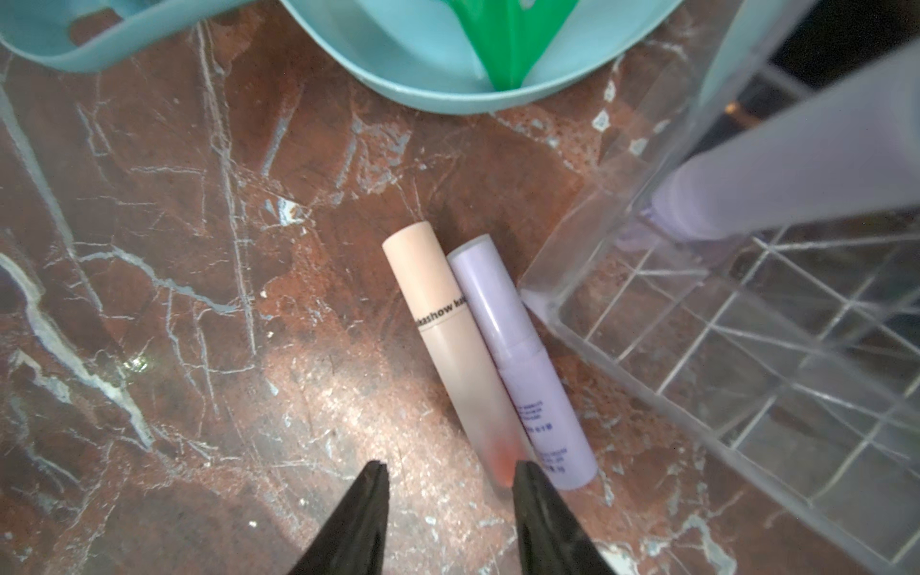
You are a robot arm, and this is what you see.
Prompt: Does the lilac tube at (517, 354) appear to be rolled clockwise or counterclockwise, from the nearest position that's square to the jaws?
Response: counterclockwise

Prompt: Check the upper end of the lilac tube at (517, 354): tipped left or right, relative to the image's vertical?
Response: left

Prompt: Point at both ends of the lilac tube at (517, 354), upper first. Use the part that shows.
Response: (465, 243) and (580, 487)

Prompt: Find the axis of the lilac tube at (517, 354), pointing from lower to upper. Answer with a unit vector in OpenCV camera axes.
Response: (-0.45, -0.89, 0.02)

